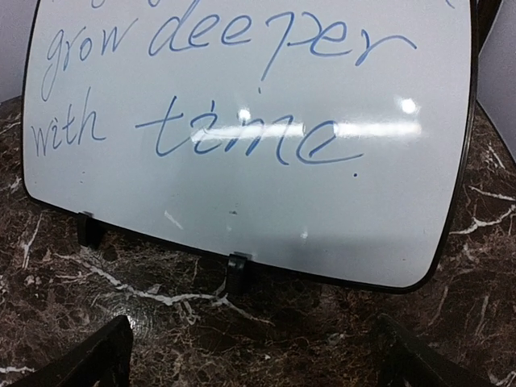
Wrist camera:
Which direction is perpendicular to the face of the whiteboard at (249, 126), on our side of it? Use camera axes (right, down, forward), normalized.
x=-0.21, y=0.21, z=-0.95

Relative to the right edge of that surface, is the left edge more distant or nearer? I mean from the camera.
more distant

